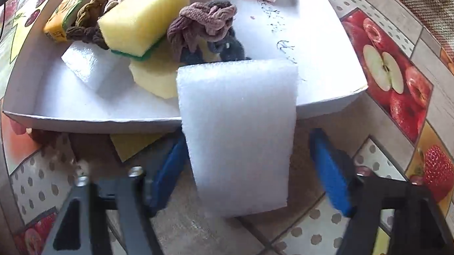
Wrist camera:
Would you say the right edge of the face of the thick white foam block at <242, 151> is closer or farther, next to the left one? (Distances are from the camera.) farther
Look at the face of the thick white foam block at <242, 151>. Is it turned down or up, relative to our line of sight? down
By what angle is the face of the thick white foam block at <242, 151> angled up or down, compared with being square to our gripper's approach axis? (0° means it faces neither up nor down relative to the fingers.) down by 2 degrees
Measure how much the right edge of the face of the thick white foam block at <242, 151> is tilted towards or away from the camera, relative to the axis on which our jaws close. away by 10 degrees
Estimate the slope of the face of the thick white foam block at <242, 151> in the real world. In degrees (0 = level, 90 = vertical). 48 degrees
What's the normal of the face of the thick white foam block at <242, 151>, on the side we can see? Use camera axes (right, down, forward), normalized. [0.08, 0.52, -0.85]
